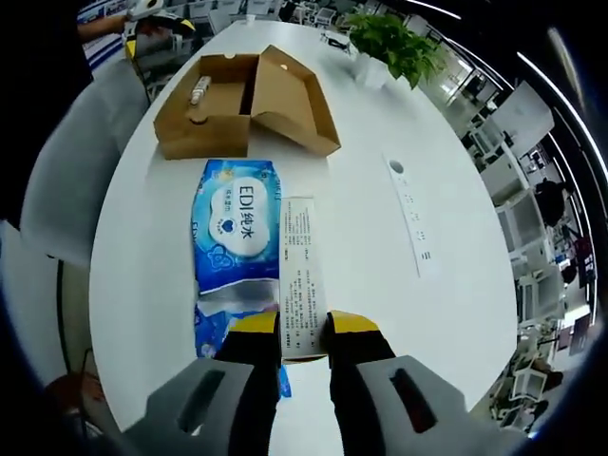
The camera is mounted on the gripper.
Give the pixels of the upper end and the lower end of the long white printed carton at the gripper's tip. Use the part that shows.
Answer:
(297, 197) and (305, 362)
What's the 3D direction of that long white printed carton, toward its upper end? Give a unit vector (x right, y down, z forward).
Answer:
[-0.05, -0.83, 0.56]
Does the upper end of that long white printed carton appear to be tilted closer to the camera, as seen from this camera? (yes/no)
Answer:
No
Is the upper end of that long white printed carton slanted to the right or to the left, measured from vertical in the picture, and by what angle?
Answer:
3° to the left
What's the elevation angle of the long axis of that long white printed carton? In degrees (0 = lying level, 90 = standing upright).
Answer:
11°
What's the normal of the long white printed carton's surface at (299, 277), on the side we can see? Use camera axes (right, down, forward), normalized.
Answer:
[0.06, -0.56, -0.83]
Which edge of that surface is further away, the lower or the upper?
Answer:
The upper edge
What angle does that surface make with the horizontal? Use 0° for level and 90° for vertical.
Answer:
15°
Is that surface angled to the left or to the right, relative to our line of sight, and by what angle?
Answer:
2° to the right
